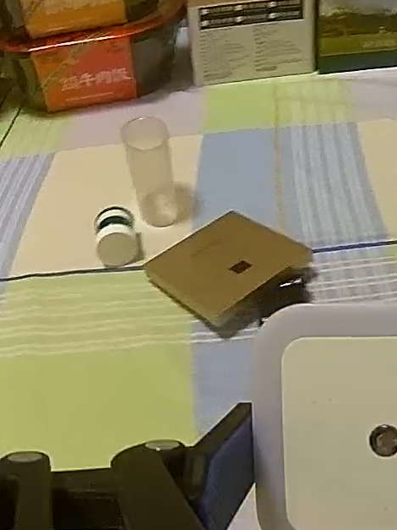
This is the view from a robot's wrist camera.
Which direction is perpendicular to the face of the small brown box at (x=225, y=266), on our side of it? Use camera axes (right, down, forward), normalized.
[-0.23, -0.77, -0.60]
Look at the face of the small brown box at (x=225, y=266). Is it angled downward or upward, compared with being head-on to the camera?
up
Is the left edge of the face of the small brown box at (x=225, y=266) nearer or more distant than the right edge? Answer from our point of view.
more distant
